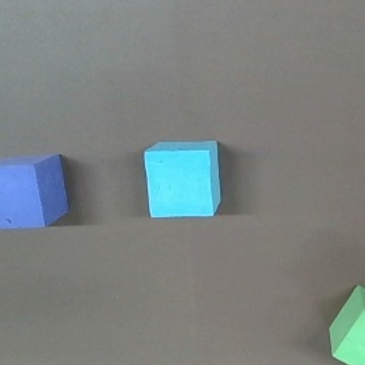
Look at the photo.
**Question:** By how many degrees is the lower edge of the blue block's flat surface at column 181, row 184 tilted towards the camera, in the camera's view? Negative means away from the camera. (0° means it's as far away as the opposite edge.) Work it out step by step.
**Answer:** Normal (right, down, forward): (-0.19, 0.18, -0.97)
Result: -11

